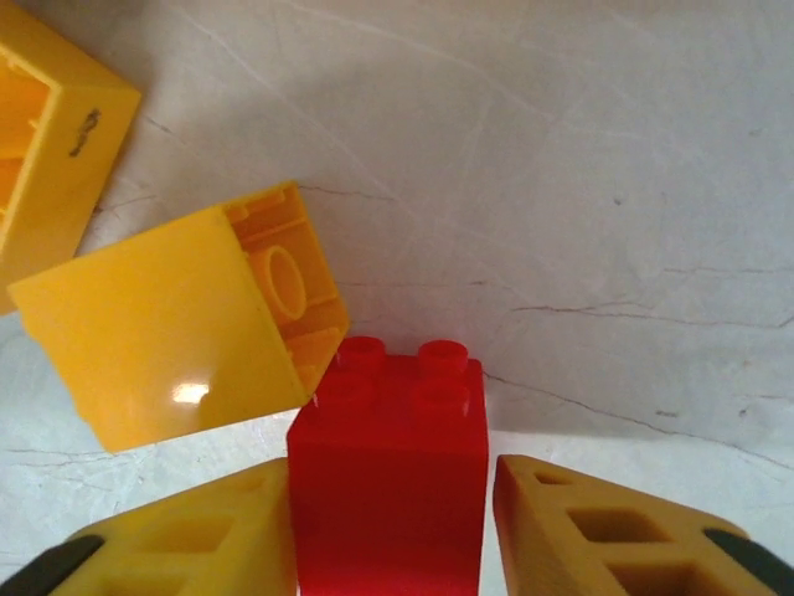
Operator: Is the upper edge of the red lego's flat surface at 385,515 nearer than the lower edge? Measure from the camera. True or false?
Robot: true
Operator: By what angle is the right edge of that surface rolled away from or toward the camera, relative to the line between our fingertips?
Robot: 5° toward
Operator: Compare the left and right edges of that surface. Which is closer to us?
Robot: right
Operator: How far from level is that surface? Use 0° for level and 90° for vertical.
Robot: 3°
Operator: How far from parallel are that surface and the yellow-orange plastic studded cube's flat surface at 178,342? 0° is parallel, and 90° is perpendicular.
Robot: 2°
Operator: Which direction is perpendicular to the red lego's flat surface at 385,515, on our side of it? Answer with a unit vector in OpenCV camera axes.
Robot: [-0.09, 0.30, -0.95]
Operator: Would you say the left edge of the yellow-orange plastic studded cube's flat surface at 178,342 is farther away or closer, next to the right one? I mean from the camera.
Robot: farther away
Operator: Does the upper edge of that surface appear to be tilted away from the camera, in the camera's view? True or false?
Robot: false
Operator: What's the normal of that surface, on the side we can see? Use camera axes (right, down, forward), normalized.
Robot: [-0.12, 0.31, -0.94]
